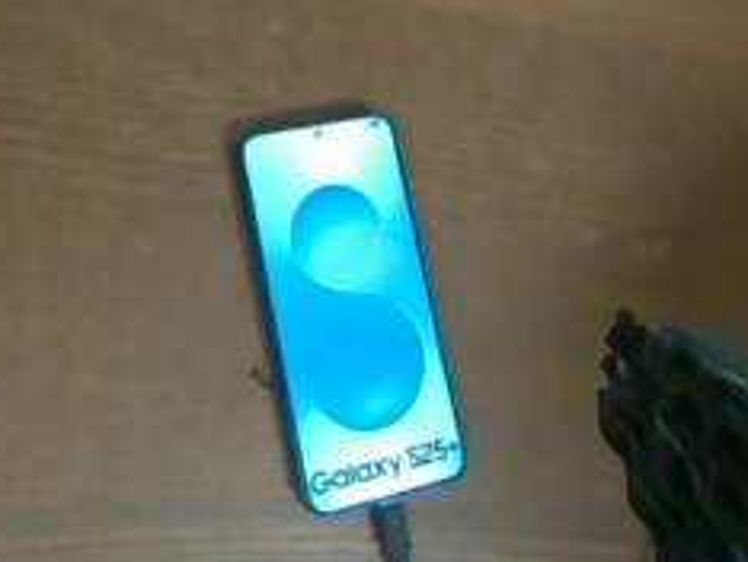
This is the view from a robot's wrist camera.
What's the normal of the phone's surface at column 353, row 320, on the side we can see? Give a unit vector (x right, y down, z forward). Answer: (0.42, -0.01, -0.91)
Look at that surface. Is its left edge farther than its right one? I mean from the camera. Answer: no
